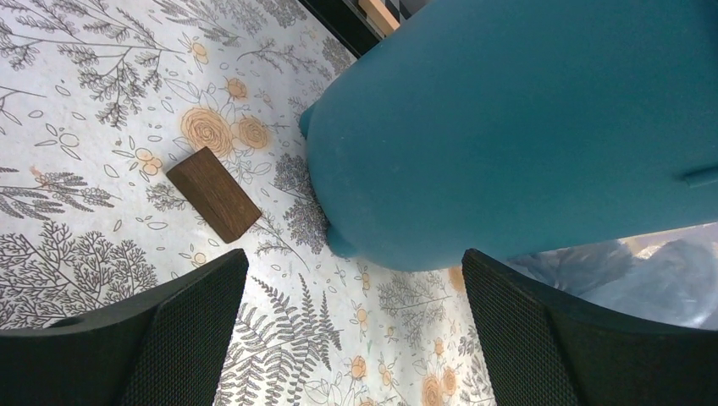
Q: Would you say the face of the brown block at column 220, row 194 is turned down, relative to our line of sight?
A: no
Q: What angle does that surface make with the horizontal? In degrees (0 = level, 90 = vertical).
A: 4 deg
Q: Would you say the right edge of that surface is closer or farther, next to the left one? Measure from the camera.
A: farther
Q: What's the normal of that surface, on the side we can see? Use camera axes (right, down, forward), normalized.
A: (0.72, -0.30, -0.63)
